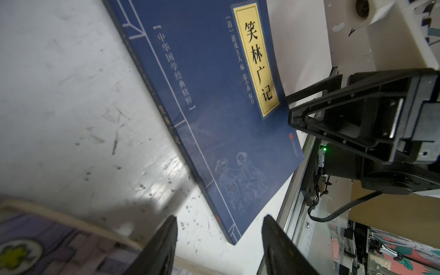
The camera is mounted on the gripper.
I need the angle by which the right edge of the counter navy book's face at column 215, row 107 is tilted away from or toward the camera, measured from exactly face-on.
away by 37°
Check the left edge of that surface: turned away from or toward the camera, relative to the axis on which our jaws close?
toward
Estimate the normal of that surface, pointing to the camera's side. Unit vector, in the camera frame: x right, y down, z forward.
[0.62, 0.08, -0.78]
